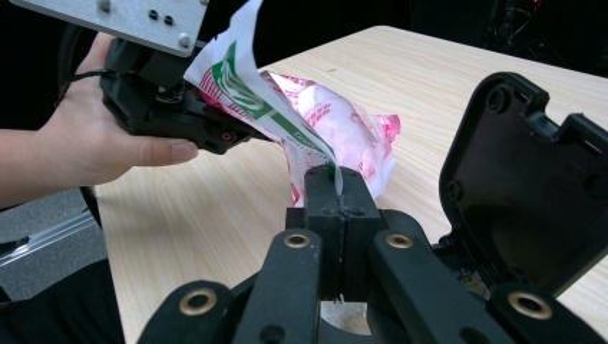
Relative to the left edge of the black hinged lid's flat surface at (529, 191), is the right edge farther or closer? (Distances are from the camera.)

closer

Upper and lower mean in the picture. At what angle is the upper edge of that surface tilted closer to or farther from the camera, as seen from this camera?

closer to the camera by 6 deg

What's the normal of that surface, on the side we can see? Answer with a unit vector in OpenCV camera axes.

x=-1.00, y=0.05, z=-0.05

